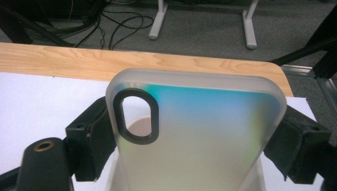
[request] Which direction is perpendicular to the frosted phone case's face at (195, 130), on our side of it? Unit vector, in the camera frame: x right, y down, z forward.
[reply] x=-0.06, y=0.53, z=-0.84
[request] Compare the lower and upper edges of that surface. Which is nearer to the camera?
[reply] upper
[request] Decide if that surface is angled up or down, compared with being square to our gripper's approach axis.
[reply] down
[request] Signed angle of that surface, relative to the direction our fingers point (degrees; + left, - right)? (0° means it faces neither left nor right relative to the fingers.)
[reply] 4
